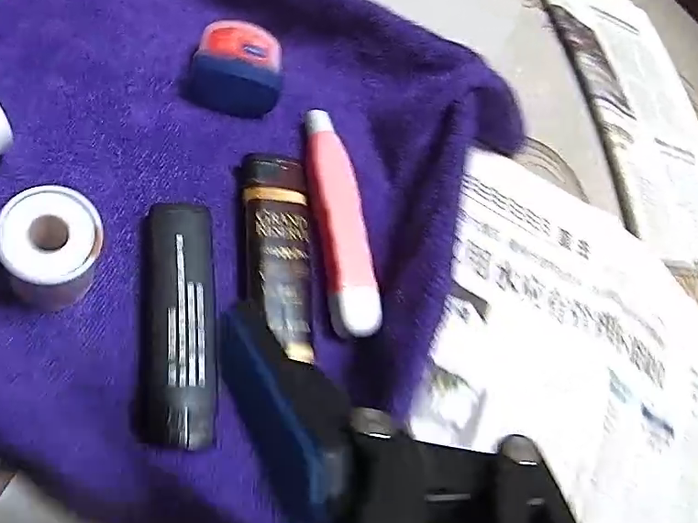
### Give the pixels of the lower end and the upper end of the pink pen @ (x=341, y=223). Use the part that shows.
(x=360, y=338) and (x=313, y=109)

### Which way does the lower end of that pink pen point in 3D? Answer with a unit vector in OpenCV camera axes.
(0.20, 0.92, -0.33)

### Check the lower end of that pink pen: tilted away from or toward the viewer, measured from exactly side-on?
Toward.

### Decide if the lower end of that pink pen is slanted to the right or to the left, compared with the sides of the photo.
Right.

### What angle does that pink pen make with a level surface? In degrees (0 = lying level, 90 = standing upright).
1°.

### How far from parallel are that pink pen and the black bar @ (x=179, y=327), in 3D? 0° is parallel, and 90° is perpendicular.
2°.

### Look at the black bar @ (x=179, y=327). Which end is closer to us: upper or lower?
Lower.

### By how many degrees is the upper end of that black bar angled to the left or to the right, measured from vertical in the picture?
0°.

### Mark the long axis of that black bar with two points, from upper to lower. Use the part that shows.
(x=176, y=203) and (x=178, y=451)

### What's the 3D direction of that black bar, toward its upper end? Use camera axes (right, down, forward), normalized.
(-0.16, -0.93, 0.32)

